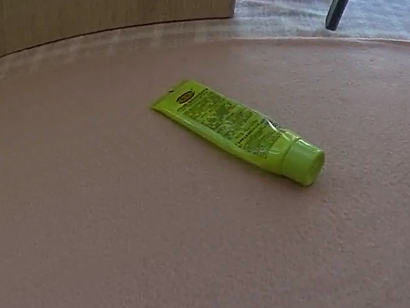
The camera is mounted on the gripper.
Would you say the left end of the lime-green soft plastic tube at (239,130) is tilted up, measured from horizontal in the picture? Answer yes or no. yes
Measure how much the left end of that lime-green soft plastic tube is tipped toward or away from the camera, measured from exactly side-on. away from the camera by 36°
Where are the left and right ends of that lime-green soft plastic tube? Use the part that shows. (160,87) and (319,173)
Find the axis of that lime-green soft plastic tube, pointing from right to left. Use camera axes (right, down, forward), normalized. (-0.69, -0.41, 0.60)
